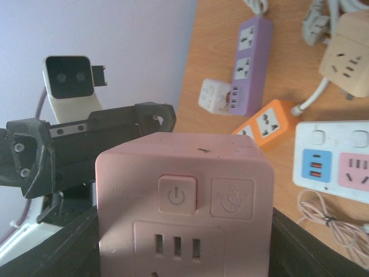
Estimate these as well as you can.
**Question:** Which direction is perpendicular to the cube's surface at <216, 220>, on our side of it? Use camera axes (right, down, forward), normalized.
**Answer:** x=-0.15, y=0.06, z=-0.99

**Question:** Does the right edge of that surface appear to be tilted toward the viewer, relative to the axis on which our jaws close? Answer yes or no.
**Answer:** yes

